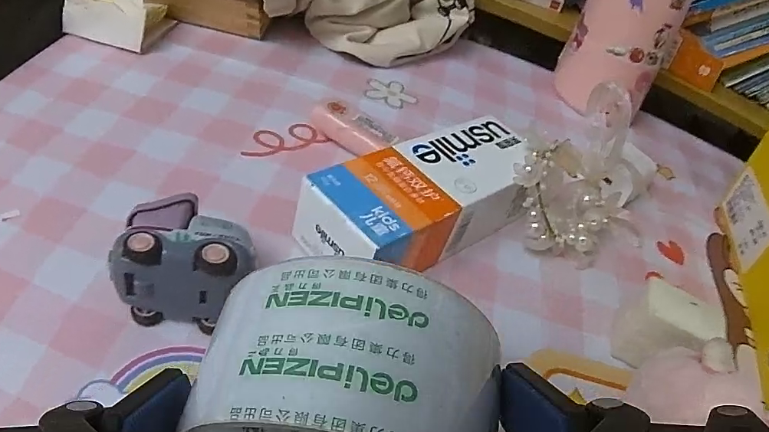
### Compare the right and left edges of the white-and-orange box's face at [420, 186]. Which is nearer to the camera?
Left

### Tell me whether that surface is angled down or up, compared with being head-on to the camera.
Up

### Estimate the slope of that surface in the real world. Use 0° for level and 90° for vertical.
1°

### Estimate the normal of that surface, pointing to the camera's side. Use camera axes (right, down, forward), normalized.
x=0.26, y=-0.72, z=-0.65

